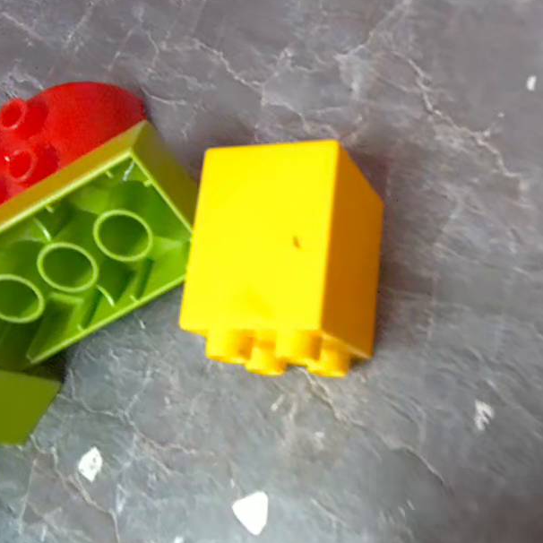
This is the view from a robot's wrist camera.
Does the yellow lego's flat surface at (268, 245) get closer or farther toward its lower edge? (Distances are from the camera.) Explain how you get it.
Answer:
Normal (right, down, forward): (-0.45, -0.30, -0.84)
Result: closer
